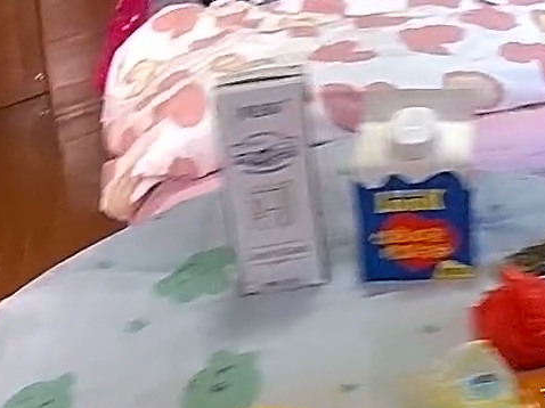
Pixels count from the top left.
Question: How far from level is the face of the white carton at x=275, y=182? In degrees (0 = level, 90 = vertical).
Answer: 90°

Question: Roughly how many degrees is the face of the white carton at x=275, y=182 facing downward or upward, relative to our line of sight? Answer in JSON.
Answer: {"direction": "down", "degrees": 22}

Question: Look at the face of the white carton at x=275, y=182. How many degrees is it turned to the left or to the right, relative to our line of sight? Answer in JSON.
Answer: {"direction": "left", "degrees": 5}

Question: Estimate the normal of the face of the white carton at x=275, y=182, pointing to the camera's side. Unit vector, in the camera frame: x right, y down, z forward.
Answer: [-0.08, 0.41, -0.91]

